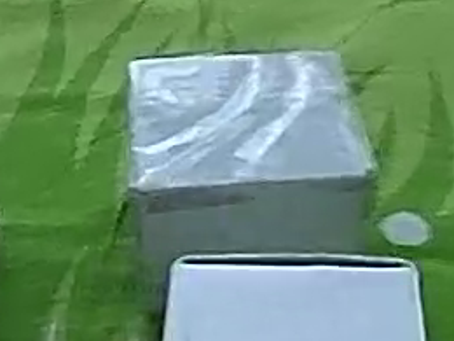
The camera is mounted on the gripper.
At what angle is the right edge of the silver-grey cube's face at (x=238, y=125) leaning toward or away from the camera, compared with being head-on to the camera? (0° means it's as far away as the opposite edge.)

3 deg away from the camera

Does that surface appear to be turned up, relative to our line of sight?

yep

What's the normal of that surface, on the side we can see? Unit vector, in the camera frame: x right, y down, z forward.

(0.03, -0.72, -0.70)

